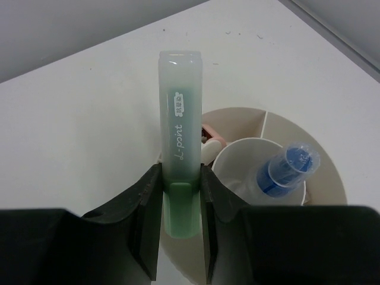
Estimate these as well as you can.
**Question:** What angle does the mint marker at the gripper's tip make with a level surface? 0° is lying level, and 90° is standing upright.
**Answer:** 44 deg

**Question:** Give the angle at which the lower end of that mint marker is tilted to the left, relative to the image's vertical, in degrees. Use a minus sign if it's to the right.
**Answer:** 1

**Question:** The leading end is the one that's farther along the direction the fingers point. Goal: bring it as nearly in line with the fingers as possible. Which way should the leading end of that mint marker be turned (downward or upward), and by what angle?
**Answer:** turn it down by 58 deg

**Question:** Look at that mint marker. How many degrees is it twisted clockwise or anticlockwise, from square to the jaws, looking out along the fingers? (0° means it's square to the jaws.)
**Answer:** clockwise by 2 deg

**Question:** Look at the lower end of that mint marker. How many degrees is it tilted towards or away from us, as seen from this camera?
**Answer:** away by 21 deg

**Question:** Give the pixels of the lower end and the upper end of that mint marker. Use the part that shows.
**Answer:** column 180, row 238 and column 183, row 51

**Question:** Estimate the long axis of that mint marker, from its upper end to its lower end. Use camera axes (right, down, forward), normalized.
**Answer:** (-0.02, 0.95, 0.30)

